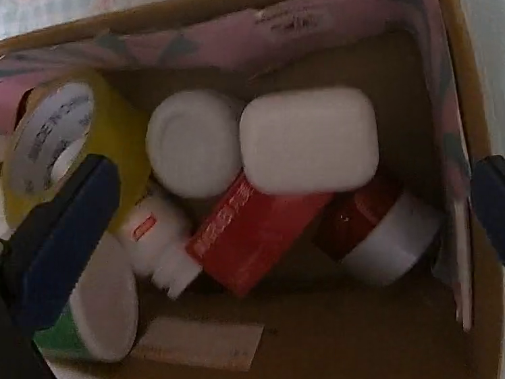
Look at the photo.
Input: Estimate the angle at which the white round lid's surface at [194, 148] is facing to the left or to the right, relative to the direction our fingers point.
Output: 13 deg left
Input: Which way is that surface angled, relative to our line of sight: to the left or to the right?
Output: left
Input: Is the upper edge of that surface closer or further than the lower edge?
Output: closer
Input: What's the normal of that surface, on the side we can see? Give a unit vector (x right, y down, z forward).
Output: x=-0.30, y=0.25, z=-0.92
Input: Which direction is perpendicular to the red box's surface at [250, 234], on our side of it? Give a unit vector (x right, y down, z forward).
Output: x=-0.35, y=0.23, z=-0.91
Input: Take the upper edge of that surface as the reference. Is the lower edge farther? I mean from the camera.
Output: yep
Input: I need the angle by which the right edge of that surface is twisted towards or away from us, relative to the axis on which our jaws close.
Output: 15 deg towards
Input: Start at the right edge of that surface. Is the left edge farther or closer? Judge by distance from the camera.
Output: farther
